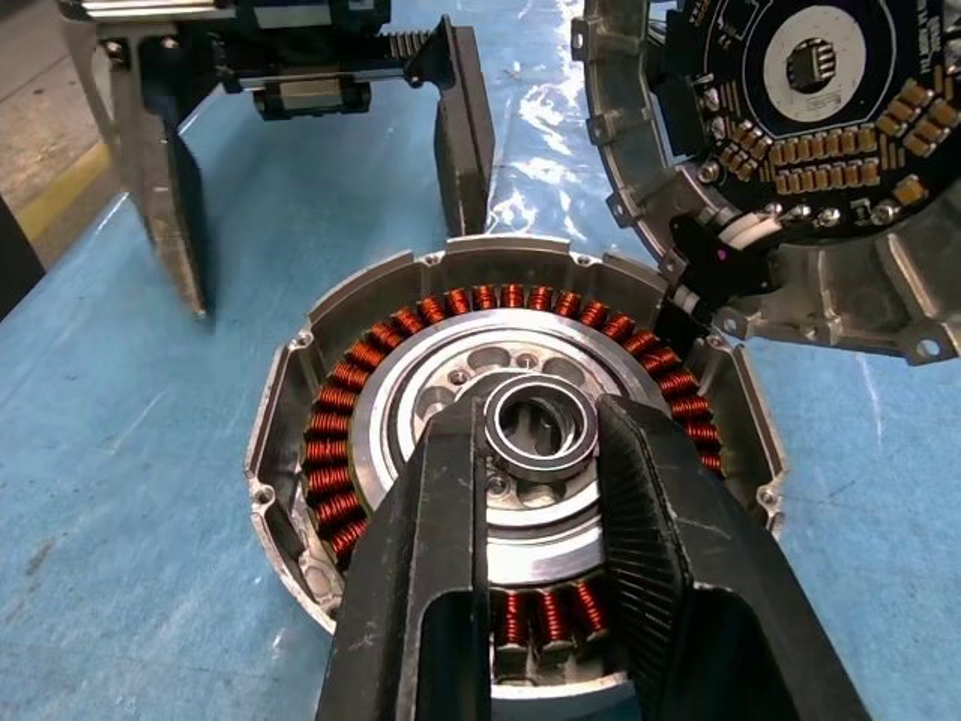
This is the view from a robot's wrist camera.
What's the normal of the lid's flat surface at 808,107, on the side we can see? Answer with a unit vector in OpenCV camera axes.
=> x=-0.78, y=0.33, z=-0.53
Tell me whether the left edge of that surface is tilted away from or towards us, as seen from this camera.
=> away from us
